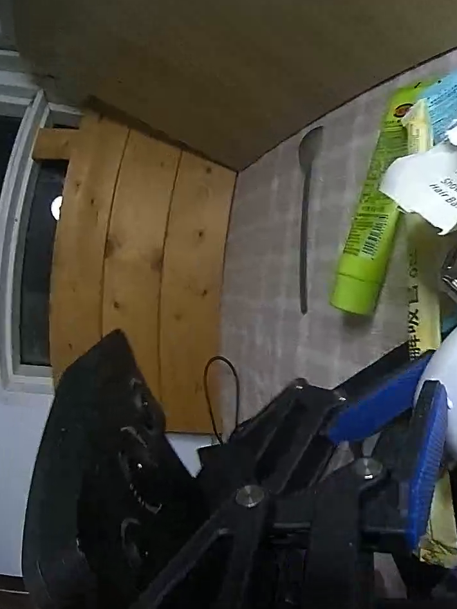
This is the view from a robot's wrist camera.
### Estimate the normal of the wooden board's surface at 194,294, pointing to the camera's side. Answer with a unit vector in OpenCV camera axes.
[0.13, 0.06, -0.99]

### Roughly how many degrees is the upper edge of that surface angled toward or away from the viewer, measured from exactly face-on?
2° toward

